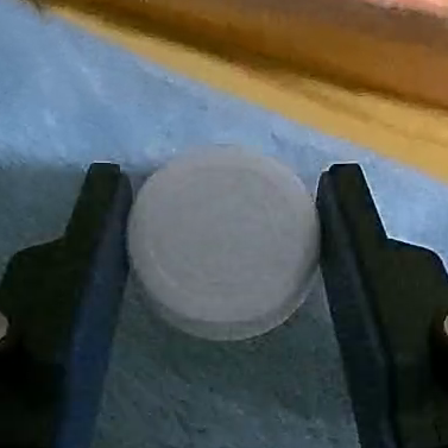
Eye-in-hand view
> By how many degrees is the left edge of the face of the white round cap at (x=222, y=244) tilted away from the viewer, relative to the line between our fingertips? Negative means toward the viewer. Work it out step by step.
Normal (right, down, forward): [-0.02, -0.27, -0.96]
Line between the fingertips: [1.00, 0.00, 0.01]
Result: 2
